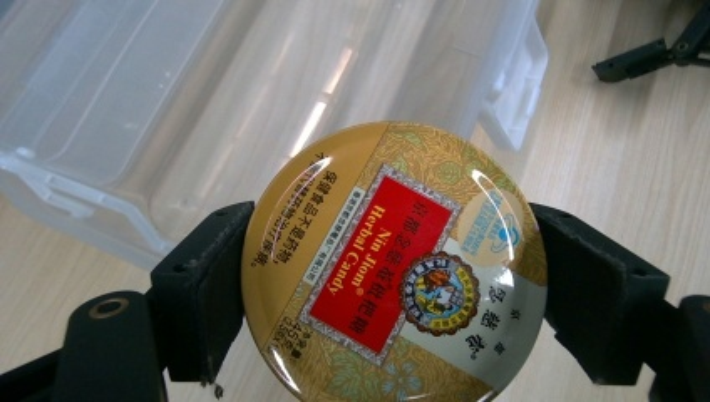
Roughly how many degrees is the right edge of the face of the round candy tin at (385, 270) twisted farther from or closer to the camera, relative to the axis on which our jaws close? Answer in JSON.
{"direction": "none", "degrees": 0}
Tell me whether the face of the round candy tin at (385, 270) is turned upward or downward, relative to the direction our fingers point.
Up
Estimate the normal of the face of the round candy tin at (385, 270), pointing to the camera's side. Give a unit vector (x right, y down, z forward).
(0.00, -0.14, -0.99)
